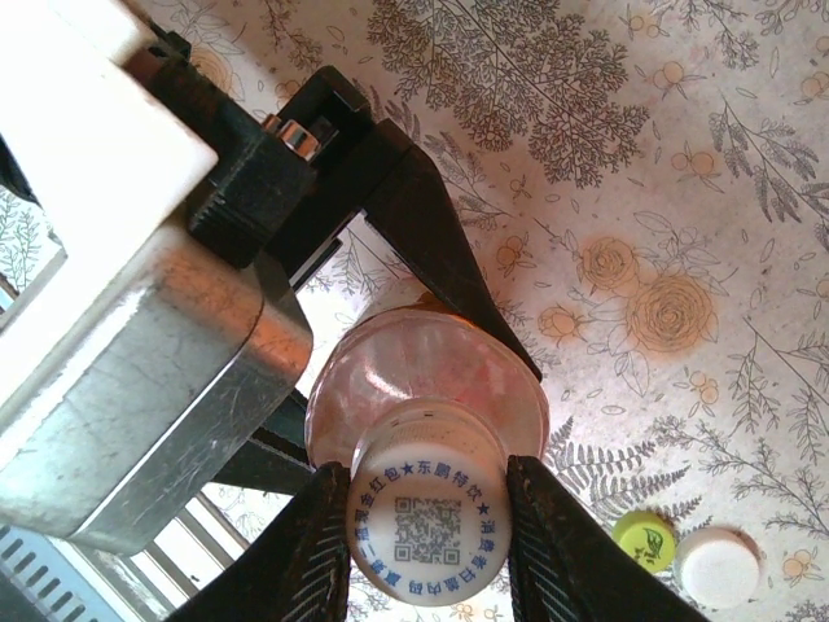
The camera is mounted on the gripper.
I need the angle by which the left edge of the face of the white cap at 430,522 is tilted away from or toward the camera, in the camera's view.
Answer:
Away from the camera by 2°
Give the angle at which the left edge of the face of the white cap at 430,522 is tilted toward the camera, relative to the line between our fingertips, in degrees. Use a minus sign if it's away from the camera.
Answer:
-2
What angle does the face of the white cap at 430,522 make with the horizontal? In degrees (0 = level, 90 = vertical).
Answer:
3°
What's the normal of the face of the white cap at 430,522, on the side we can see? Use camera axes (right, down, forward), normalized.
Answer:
(-0.06, 0.03, -1.00)
